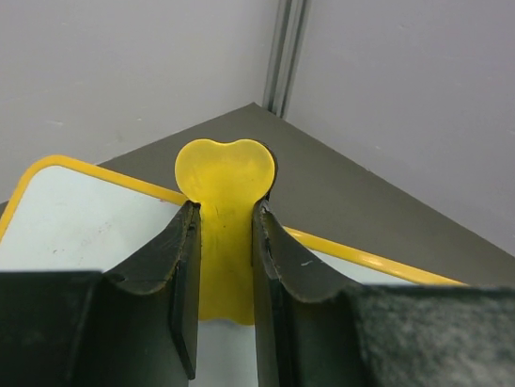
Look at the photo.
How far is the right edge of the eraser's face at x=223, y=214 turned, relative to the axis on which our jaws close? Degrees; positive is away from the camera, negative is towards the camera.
-5
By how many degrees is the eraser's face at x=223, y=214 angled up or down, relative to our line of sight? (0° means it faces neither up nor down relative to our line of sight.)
14° down
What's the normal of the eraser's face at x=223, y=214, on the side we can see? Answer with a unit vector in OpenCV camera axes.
[-0.02, 0.19, -0.98]
